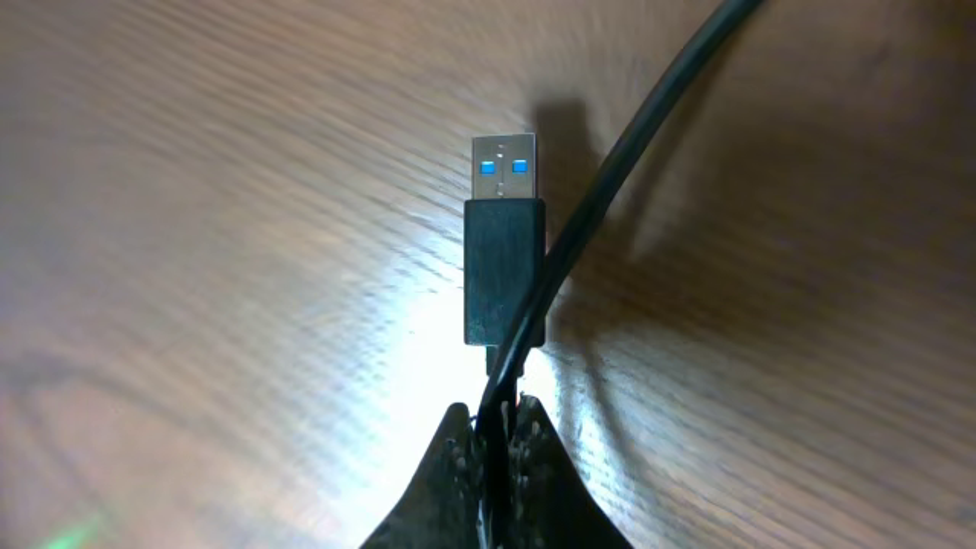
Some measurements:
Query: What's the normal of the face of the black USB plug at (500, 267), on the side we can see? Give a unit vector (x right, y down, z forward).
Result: [-0.17, 0.09, -0.98]
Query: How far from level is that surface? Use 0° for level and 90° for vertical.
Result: 11°
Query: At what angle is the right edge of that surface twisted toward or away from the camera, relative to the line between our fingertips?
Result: 10° toward
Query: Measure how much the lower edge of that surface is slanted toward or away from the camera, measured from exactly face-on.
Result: 5° away
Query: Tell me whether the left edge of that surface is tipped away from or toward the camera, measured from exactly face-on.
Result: away
